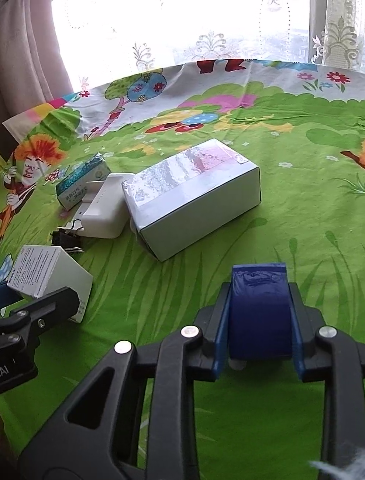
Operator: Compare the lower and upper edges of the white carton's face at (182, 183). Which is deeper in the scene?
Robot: the upper edge
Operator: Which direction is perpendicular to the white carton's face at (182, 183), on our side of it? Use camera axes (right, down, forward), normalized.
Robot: [-0.31, -0.60, -0.74]
